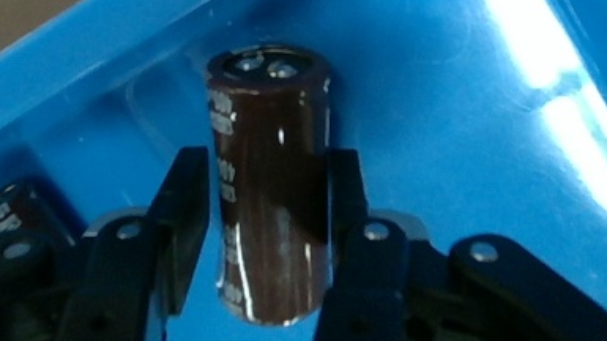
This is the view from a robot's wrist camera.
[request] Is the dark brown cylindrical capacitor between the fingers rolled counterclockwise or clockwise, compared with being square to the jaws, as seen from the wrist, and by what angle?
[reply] 1 deg counterclockwise
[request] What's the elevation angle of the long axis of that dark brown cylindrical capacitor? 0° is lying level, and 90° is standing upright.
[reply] 2 deg
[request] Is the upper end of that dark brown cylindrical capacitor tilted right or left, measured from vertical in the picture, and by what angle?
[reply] 3 deg left
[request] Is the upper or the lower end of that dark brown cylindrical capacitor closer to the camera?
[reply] the upper end
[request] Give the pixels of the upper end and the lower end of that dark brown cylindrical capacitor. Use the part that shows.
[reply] column 264, row 46 and column 278, row 324
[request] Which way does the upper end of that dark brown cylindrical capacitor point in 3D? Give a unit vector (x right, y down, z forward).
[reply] [-0.03, -0.89, -0.46]
